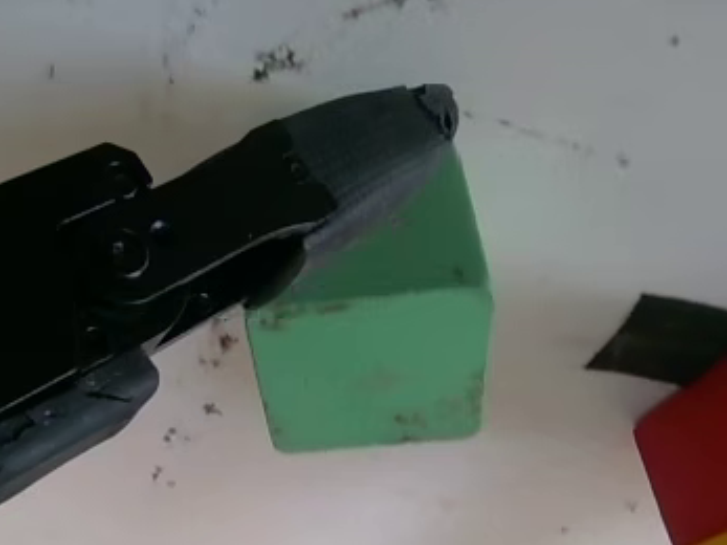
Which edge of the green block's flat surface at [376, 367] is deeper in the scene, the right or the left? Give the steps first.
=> Normal (right, down, forward): (0.09, 0.65, -0.76)
Result: Right
